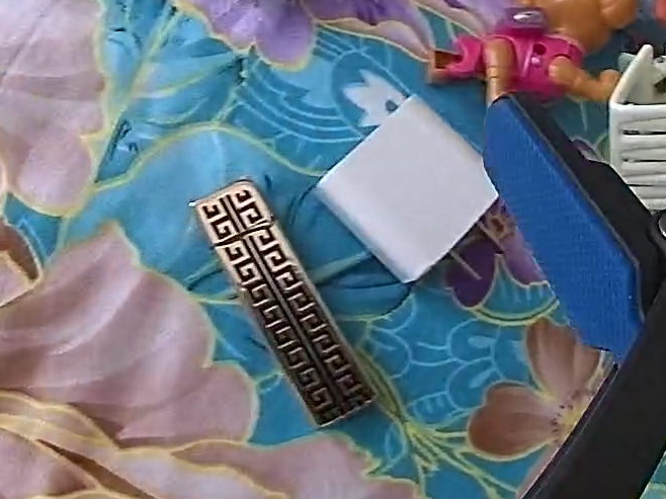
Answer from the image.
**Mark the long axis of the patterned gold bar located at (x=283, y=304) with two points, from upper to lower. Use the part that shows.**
(x=215, y=191) and (x=353, y=414)

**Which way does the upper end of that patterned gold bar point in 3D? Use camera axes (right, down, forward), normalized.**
x=-0.52, y=-0.85, z=0.01

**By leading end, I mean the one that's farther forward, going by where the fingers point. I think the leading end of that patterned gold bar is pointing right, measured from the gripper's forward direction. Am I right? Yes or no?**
No

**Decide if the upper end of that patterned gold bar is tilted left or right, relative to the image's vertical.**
Left

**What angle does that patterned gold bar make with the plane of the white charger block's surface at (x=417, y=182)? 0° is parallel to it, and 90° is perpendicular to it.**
1°

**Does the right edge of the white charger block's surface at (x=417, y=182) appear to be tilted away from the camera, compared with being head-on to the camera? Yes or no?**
Yes

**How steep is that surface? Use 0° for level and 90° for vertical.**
3°

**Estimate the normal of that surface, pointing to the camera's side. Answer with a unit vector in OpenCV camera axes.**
x=0.11, y=-0.07, z=-0.99

